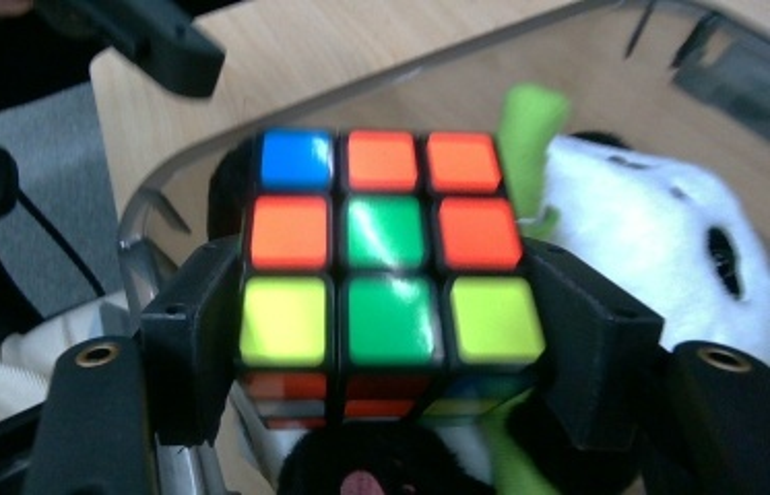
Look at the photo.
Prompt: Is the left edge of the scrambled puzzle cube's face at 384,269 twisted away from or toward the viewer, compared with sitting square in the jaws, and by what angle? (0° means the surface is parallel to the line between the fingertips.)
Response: toward by 2°

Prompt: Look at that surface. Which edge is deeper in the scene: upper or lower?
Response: upper

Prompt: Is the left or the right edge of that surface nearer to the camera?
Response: left

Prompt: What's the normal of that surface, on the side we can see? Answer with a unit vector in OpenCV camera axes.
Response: x=0.14, y=-0.53, z=-0.84

